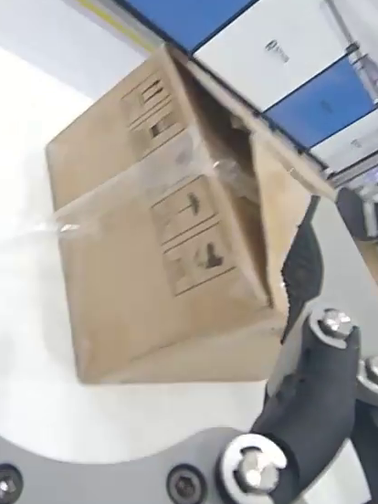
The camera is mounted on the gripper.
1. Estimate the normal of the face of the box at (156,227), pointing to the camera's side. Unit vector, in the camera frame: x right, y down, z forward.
x=-0.55, y=-0.18, z=-0.81
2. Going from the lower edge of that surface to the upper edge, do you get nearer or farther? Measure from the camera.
Farther.
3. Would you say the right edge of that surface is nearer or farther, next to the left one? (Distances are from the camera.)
Nearer.
